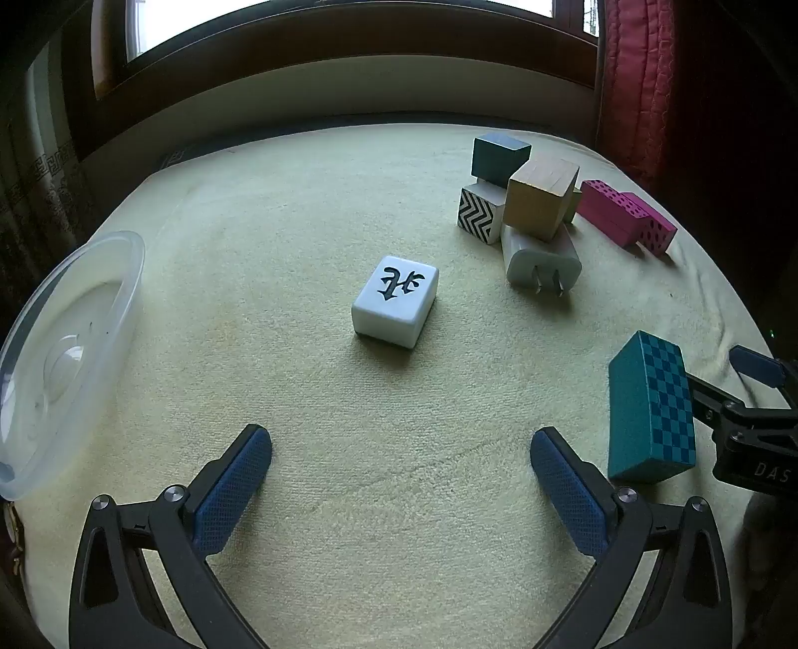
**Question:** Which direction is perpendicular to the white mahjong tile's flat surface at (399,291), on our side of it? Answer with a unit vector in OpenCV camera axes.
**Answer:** x=0.00, y=-0.59, z=-0.81

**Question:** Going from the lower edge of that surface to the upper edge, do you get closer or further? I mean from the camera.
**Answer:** further

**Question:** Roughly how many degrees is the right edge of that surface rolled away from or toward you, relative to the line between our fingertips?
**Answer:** toward me by 1°

